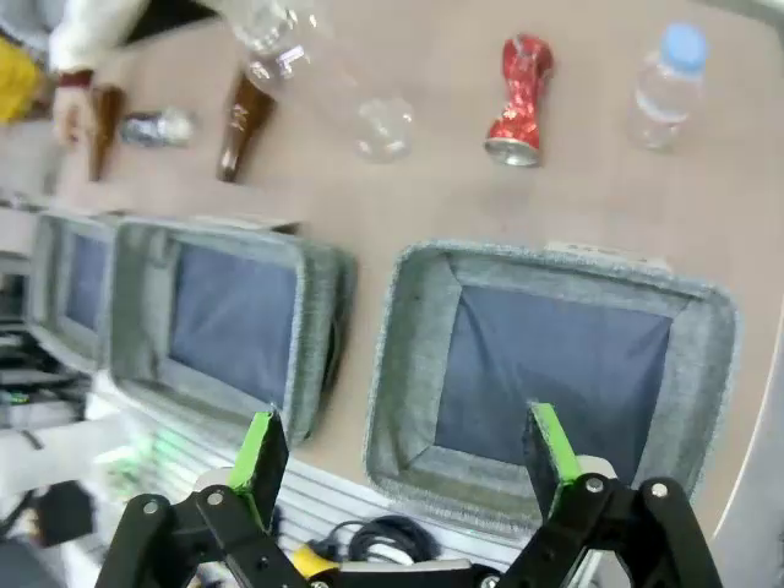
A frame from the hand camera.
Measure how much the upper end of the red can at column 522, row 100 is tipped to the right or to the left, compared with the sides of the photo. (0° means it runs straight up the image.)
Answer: Right by 10°.
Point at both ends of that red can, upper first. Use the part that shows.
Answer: column 533, row 35 and column 510, row 164
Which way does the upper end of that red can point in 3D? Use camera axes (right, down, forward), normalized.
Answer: [0.24, -0.97, 0.01]
